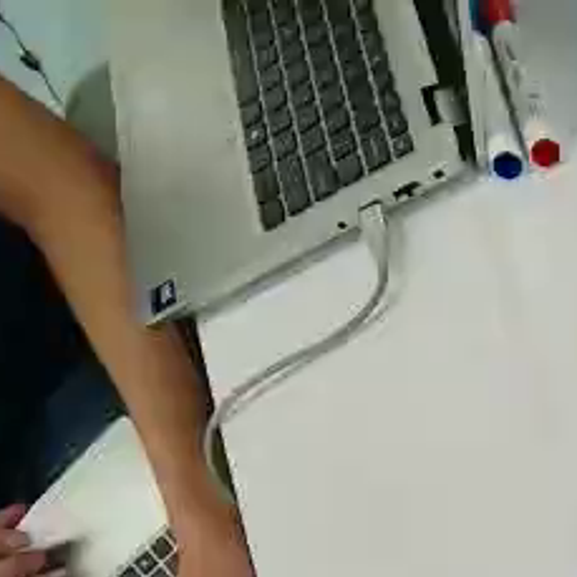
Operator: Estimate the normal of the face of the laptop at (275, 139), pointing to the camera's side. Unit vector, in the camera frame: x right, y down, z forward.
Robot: [-0.64, -0.50, -0.58]
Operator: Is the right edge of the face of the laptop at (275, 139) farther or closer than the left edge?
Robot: Closer
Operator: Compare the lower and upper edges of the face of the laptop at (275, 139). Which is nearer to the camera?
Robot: The lower edge
